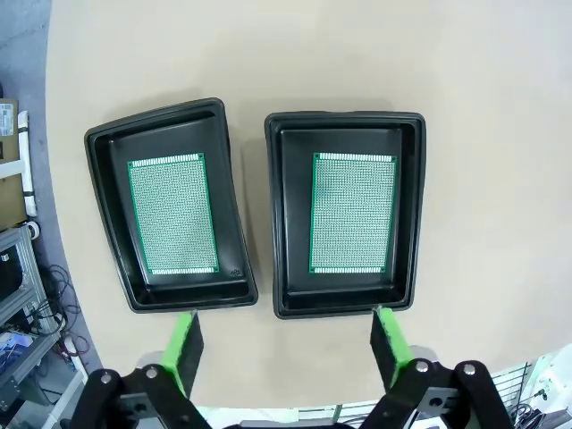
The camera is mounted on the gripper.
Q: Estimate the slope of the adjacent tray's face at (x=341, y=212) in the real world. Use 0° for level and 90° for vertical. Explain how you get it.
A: Normal (right, down, forward): (0.01, 0.26, -0.96)
Up: (0.02, 0.26, -0.97)
Result: 0 deg.
